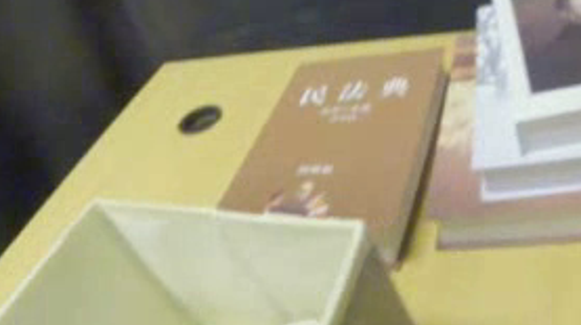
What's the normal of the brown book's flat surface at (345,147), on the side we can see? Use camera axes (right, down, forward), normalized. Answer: [-0.38, -0.71, -0.59]
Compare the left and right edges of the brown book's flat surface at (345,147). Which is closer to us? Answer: The right edge
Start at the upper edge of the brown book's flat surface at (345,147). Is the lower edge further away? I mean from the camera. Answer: No
